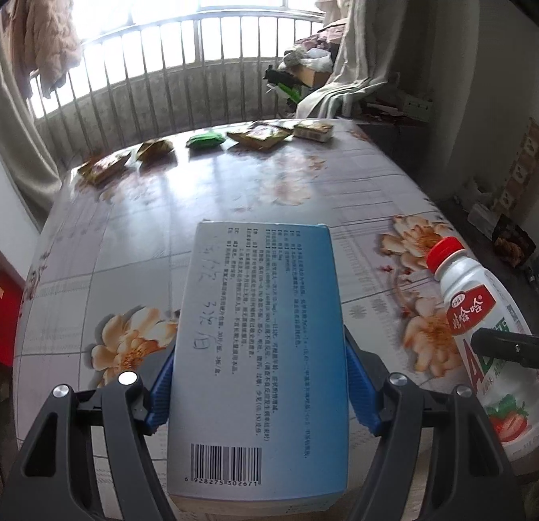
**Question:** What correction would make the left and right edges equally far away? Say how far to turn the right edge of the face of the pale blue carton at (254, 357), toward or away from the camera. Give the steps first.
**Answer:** Normal (right, down, forward): x=0.08, y=-0.57, z=-0.82
Result: turn it 1° toward the camera

